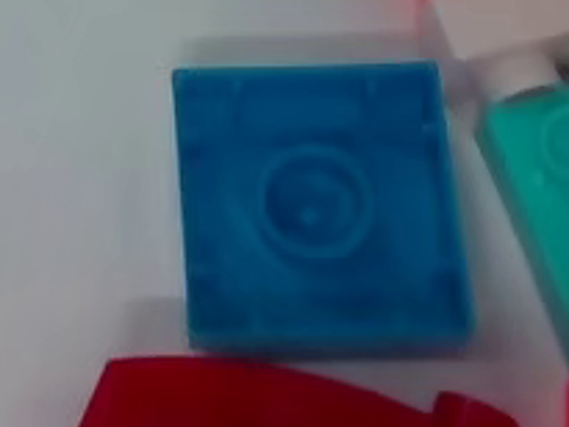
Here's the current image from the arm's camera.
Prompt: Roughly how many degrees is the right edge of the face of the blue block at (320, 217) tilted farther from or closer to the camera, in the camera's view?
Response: 4 degrees farther from the camera

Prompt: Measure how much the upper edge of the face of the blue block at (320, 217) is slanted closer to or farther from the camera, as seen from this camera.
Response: 15 degrees farther from the camera

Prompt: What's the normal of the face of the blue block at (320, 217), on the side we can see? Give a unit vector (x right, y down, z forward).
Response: (0.05, -0.26, -0.97)

